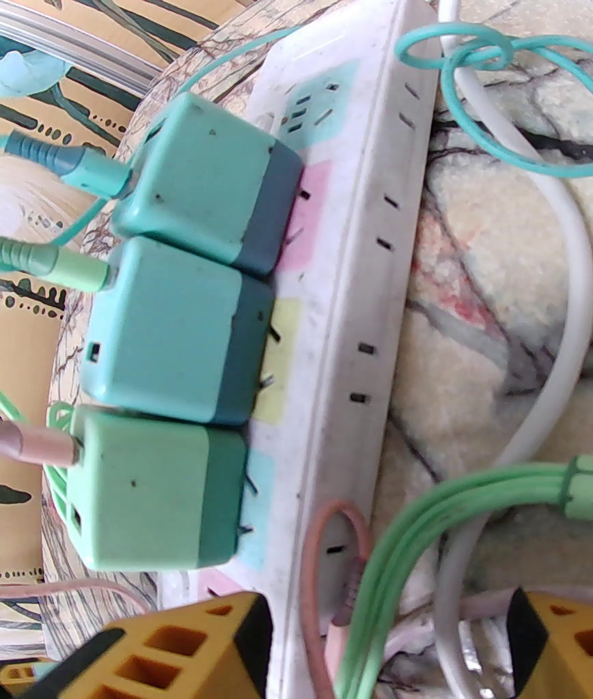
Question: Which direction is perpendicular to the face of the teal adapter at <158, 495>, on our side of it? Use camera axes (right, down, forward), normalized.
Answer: x=0.60, y=0.05, z=-0.80

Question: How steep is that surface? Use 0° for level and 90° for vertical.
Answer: 85 degrees.

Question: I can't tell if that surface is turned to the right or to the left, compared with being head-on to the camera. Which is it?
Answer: Right.

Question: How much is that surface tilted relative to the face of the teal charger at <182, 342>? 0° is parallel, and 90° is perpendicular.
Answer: 1 degree.

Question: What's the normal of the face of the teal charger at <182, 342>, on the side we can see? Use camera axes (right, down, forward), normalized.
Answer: x=0.61, y=0.06, z=-0.79

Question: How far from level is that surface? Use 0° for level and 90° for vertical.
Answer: 86 degrees.

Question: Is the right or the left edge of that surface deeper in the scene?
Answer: Right.

